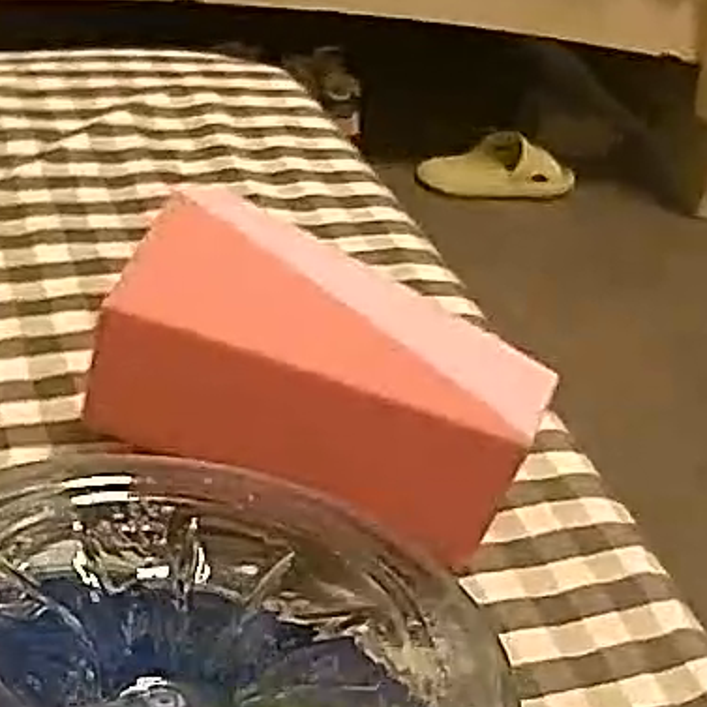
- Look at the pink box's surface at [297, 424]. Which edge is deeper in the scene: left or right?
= the left edge
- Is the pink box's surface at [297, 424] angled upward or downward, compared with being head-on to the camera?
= downward
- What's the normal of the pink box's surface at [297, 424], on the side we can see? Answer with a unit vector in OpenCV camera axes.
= [-0.17, 0.50, -0.85]
